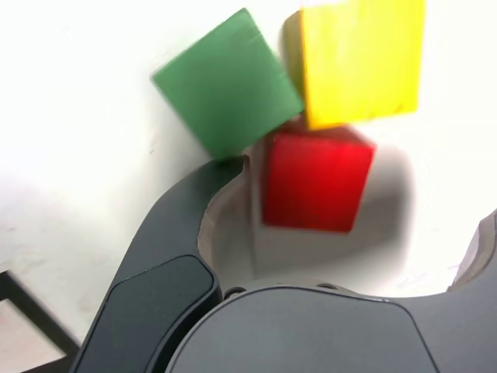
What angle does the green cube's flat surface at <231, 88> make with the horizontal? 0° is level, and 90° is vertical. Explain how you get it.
Normal (right, down, forward): x=0.02, y=0.38, z=-0.93
Up: x=0.02, y=0.41, z=-0.91
Result: 2 degrees.

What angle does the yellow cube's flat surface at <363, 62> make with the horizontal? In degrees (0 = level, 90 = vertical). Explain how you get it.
Normal (right, down, forward): x=0.03, y=0.38, z=-0.92
Up: x=0.02, y=0.41, z=-0.91
Result: 2 degrees.

